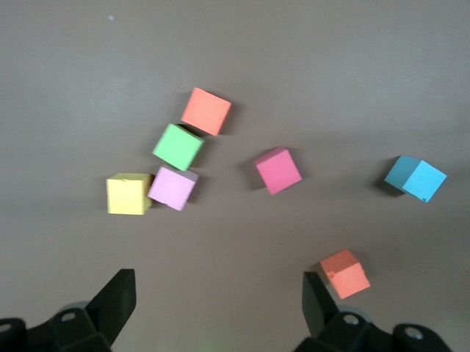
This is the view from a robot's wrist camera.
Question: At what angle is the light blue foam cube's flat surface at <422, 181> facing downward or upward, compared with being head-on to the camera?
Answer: 16 degrees down.

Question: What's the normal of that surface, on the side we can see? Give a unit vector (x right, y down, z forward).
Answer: (0.02, 0.21, -0.98)

